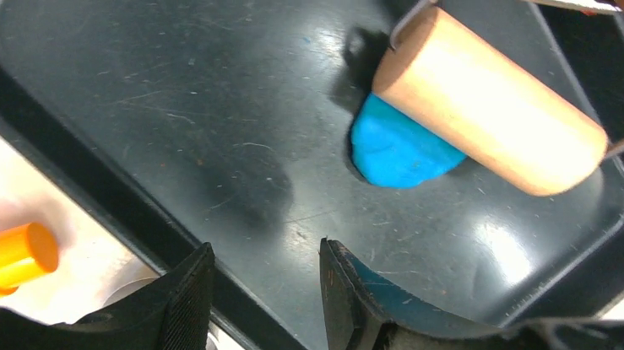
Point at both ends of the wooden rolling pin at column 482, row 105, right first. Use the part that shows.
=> column 584, row 179 and column 393, row 42
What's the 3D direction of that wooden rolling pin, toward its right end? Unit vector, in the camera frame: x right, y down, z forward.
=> [0.83, 0.50, 0.24]
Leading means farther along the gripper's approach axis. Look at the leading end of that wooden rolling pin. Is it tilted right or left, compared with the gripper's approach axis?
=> left
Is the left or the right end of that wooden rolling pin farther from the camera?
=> right
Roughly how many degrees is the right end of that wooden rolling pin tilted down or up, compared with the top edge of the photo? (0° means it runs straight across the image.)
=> 36 deg down
